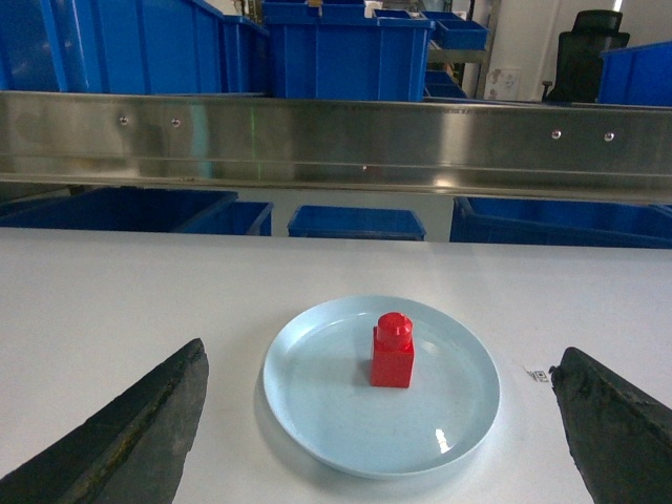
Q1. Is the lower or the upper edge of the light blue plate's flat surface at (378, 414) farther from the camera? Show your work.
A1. Normal (right, down, forward): x=-0.01, y=-0.86, z=-0.50
Result: the upper edge

